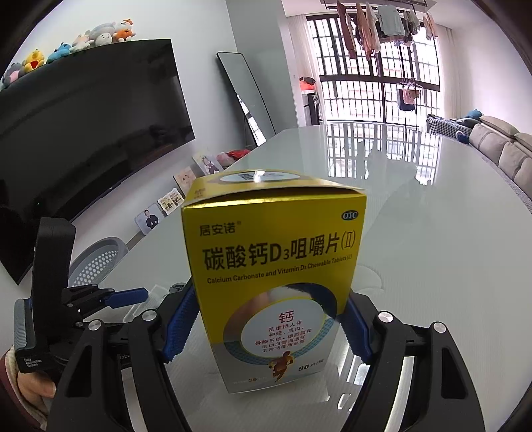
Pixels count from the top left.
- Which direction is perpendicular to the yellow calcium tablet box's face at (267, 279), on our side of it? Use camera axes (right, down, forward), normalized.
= x=0.21, y=0.31, z=-0.93
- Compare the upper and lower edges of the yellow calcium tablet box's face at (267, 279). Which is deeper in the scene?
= Lower.
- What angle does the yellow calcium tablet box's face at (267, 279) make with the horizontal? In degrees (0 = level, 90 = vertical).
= 77 deg.
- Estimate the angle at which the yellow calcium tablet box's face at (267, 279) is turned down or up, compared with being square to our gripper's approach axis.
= Down by 6 deg.
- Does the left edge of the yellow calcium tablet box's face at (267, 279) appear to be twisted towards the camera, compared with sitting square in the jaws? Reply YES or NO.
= YES
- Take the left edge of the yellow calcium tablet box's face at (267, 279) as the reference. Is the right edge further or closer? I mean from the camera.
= Further.
